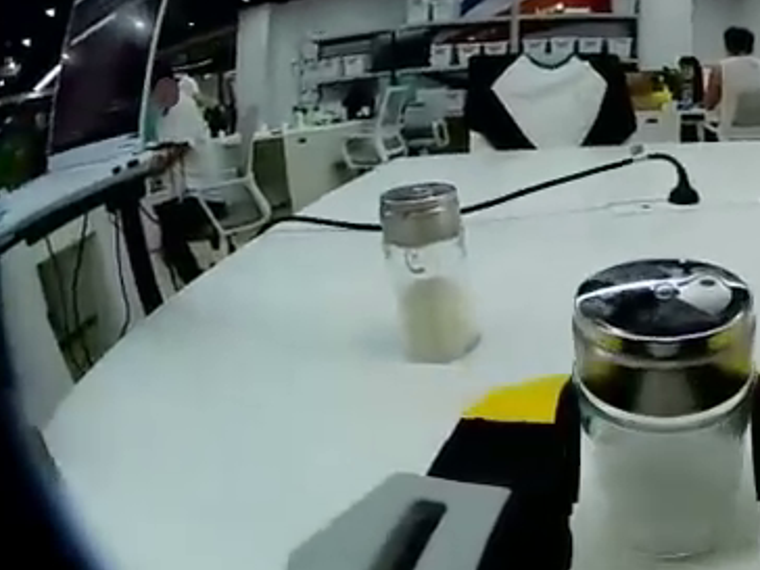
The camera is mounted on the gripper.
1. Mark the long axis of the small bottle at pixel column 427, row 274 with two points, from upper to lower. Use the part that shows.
column 414, row 185 and column 446, row 361
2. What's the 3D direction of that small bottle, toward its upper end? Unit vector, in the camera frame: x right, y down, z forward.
(-0.19, -0.92, -0.35)
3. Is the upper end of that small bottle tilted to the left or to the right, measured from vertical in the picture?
left
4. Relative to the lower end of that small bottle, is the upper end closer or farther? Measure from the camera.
closer
